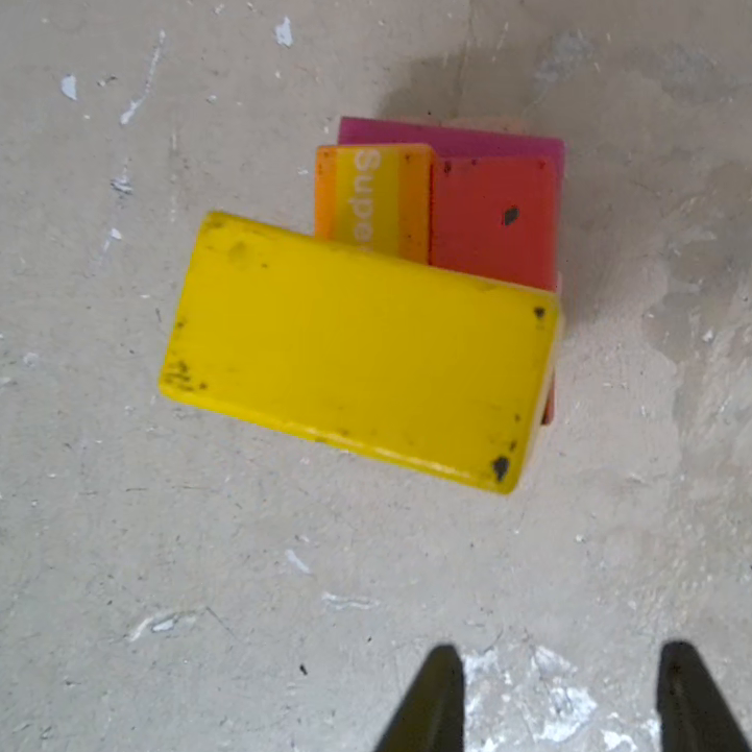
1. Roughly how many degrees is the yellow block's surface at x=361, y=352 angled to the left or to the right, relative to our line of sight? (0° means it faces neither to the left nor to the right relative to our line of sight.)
To the left by 19°
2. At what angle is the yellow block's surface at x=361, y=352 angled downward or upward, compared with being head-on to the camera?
0°
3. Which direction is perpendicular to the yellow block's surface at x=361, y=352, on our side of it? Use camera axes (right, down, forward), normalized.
[-0.30, 0.03, -0.95]
